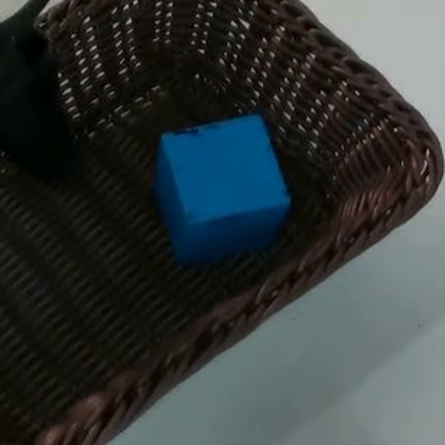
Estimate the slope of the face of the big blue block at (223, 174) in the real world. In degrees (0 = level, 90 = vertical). 3 degrees
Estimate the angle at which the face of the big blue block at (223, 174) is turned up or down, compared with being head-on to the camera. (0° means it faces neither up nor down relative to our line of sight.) Up by 30 degrees
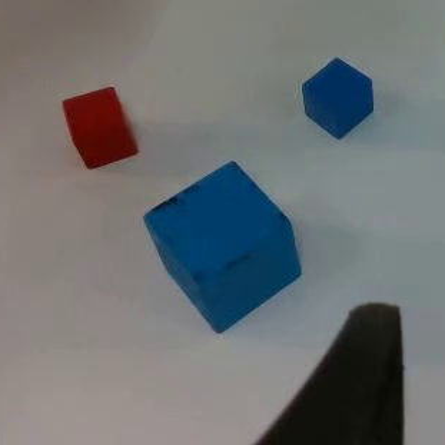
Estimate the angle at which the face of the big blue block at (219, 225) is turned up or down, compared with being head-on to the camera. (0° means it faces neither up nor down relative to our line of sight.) Up by 35 degrees
